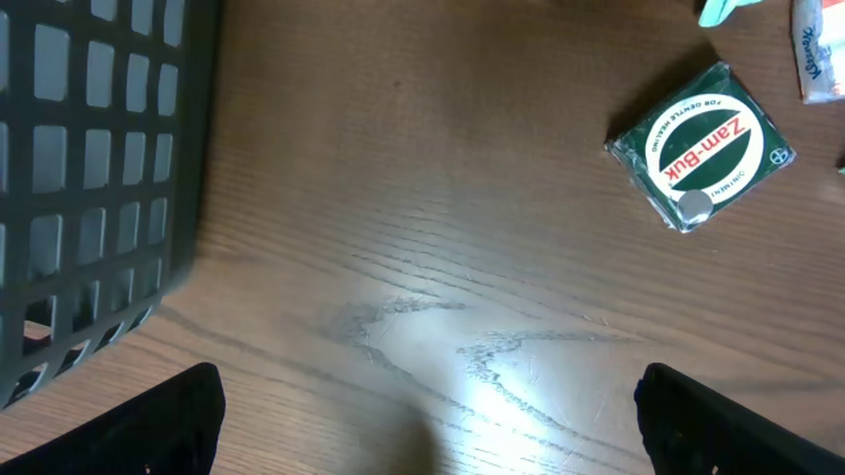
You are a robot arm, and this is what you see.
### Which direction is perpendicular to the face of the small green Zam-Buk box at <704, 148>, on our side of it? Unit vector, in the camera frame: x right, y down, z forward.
x=-0.17, y=0.17, z=-0.97

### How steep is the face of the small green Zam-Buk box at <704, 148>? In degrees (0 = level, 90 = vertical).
1 deg

